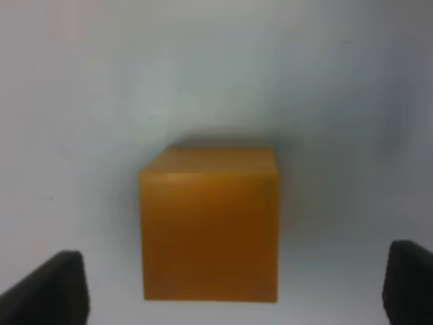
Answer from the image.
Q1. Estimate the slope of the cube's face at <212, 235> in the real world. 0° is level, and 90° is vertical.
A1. 0 deg

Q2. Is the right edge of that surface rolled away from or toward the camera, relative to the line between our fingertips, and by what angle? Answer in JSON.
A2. {"direction": "toward", "degrees": 6}

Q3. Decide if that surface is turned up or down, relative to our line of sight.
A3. Down

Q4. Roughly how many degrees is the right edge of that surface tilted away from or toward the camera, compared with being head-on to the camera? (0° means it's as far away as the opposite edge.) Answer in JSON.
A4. {"direction": "toward", "degrees": 5}

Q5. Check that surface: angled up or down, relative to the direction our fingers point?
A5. Up

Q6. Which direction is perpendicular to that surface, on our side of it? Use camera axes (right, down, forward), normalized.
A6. x=-0.07, y=0.15, z=-0.99

